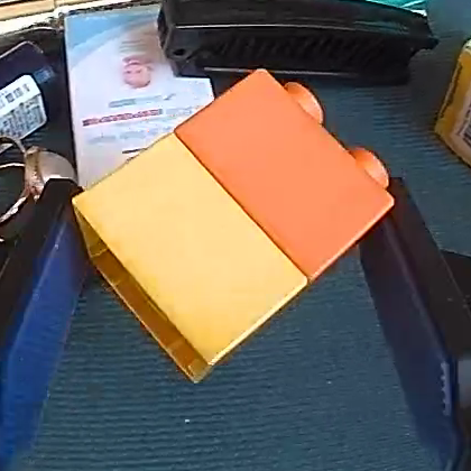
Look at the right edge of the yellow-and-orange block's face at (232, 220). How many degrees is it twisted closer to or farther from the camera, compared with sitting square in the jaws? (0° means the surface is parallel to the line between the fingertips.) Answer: Farther from the camera by 4 degrees.
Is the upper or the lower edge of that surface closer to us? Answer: The lower edge.
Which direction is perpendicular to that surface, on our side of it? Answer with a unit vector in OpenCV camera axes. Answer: x=0.11, y=-0.29, z=-0.95
